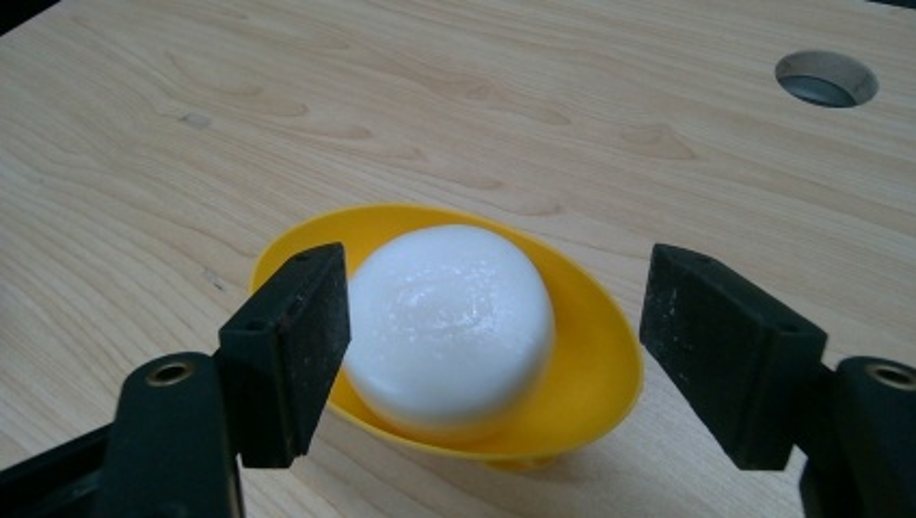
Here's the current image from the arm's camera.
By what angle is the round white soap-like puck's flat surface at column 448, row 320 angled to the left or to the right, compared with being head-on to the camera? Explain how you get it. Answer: Normal (right, down, forward): x=-0.11, y=-0.53, z=-0.84
Result: 8° left.
